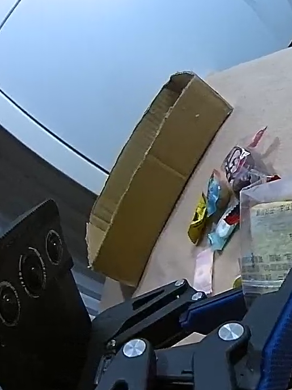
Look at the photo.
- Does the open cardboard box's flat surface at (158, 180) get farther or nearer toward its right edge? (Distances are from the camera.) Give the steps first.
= Normal (right, down, forward): [0.23, 0.29, -0.93]
Result: Farther
